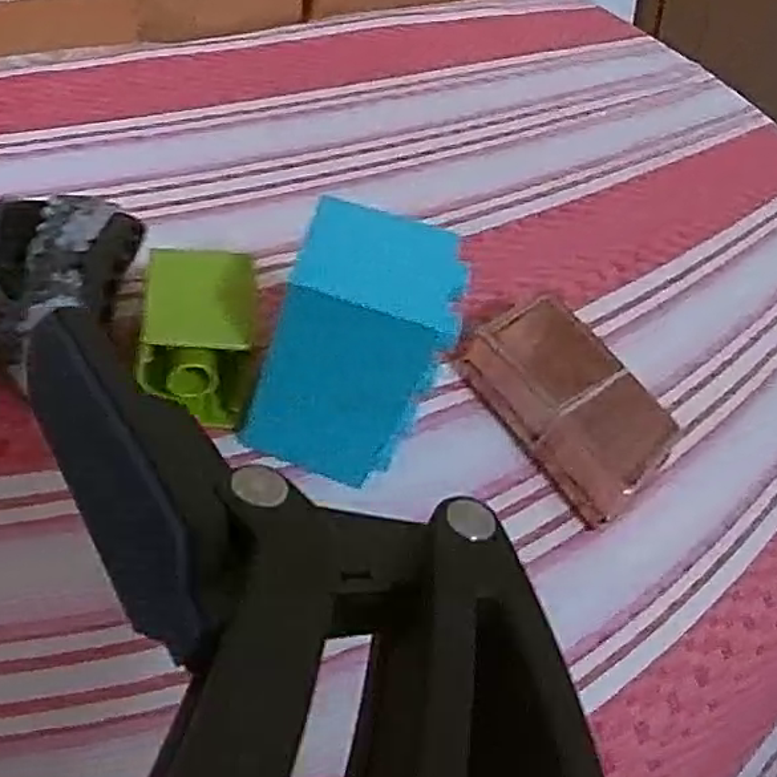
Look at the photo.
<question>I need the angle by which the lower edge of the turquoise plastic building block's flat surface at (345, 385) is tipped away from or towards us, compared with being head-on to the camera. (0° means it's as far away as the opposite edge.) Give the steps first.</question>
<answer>Normal (right, down, forward): (-0.17, 0.73, -0.66)
Result: 48° away from us</answer>
